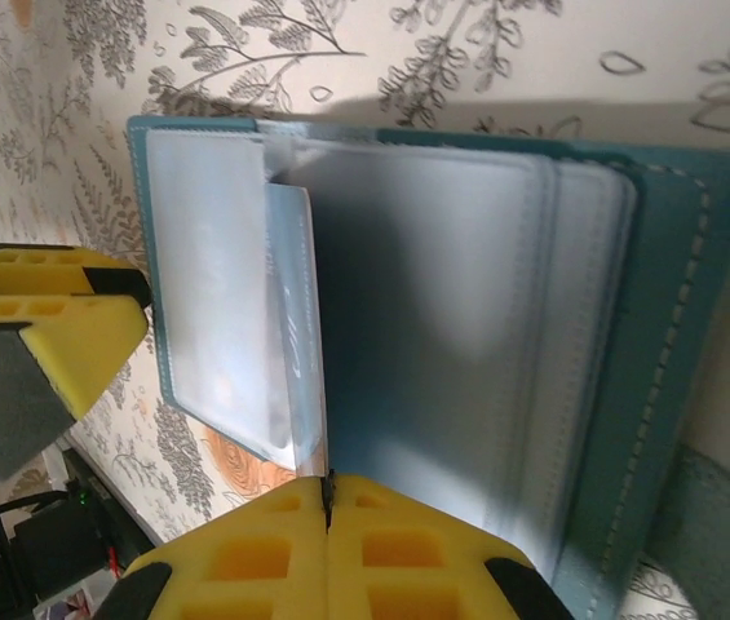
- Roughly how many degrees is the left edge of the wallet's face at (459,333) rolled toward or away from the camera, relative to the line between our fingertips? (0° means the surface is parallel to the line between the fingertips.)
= 45 deg away
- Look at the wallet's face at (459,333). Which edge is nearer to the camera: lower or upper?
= upper
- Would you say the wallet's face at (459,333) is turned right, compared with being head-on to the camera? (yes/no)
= no
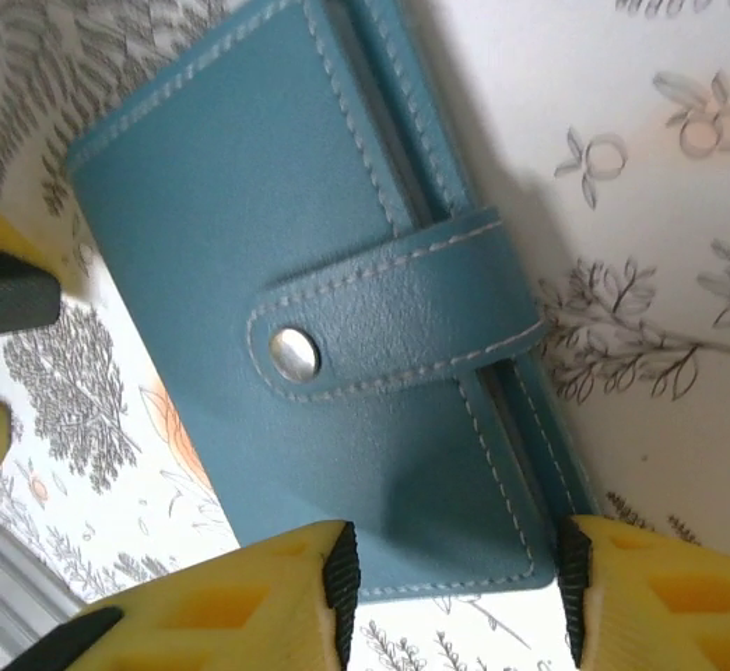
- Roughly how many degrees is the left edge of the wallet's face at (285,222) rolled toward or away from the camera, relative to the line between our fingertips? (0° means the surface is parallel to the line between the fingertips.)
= 24 deg away
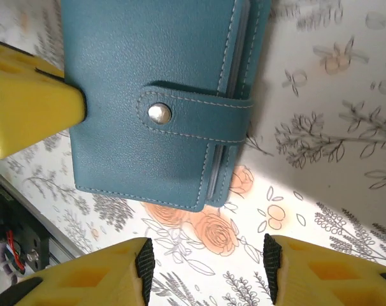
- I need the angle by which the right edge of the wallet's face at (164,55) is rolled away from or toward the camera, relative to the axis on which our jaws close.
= 10 deg toward
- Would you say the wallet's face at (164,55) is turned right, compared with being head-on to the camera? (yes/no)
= no
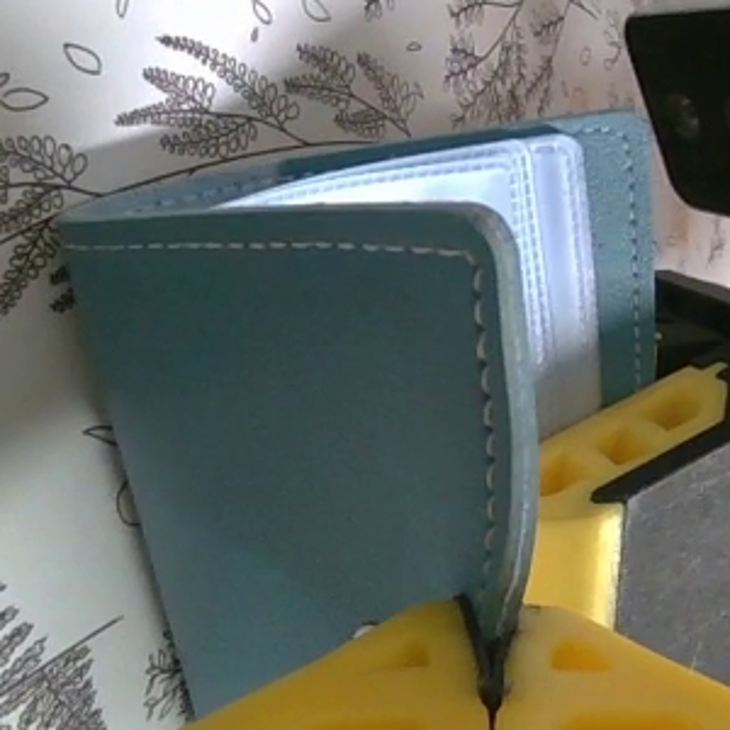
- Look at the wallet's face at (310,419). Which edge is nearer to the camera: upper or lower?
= upper
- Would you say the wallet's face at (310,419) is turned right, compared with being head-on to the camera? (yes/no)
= no
